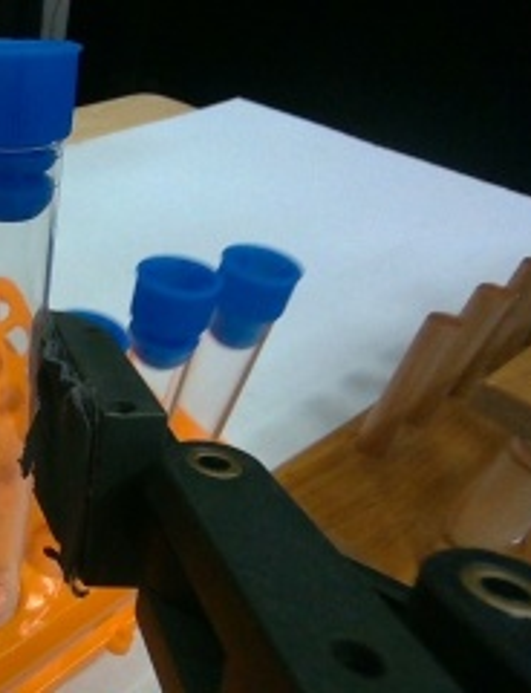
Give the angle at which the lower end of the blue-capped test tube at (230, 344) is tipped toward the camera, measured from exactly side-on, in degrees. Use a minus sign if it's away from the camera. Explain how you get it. Ends: lower (192, 434); upper (270, 249)
Axis, upper to lower (right, down, forward): x=-0.31, y=0.73, z=0.60
Result: -39
